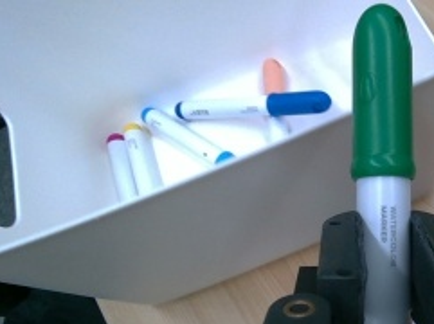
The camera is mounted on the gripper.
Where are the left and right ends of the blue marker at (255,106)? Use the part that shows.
(175,111) and (330,101)

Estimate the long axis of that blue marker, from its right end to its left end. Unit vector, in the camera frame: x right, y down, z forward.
[-0.75, 0.02, 0.67]

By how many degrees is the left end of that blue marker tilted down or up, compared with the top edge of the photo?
4° down

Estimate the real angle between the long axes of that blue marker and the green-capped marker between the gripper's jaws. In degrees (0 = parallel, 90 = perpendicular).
85°

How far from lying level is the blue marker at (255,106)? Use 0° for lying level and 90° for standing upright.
15°

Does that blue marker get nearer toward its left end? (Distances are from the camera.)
no

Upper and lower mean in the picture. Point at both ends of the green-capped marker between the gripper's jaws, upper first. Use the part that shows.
(383,5) and (385,178)

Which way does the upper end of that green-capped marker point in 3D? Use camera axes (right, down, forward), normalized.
[0.04, -0.98, 0.20]

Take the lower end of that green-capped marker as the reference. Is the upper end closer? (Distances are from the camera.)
no

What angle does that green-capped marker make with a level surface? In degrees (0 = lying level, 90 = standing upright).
16°

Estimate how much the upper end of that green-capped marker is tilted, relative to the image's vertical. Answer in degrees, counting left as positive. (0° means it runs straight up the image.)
1

